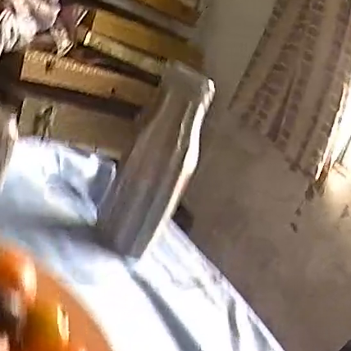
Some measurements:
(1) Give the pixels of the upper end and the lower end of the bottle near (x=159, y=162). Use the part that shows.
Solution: (x=198, y=71) and (x=114, y=252)
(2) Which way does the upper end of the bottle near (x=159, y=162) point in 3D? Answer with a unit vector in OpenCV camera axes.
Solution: [0.49, -0.86, -0.16]
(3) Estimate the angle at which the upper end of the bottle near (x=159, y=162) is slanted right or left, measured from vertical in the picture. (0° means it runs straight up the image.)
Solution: 25 degrees right
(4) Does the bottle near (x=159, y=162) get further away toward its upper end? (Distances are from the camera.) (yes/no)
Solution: No
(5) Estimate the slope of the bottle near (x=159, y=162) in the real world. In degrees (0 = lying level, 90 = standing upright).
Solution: 86 degrees
